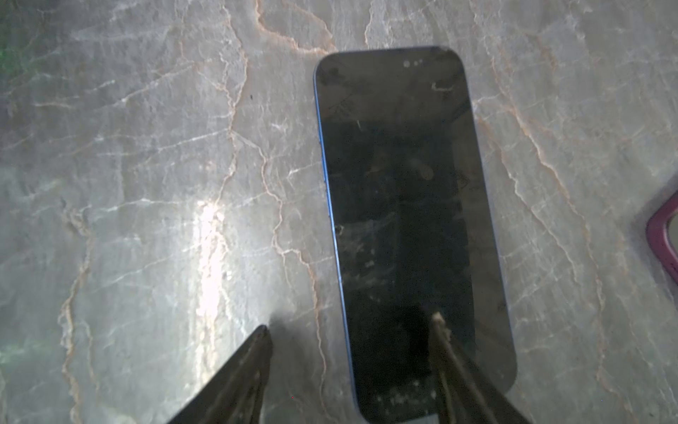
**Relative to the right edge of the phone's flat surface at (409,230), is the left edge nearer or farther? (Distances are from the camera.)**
Nearer

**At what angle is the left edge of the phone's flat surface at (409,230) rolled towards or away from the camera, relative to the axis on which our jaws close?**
Towards the camera by 8°

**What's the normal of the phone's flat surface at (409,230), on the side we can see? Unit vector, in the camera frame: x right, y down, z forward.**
[0.12, -0.08, -0.99]

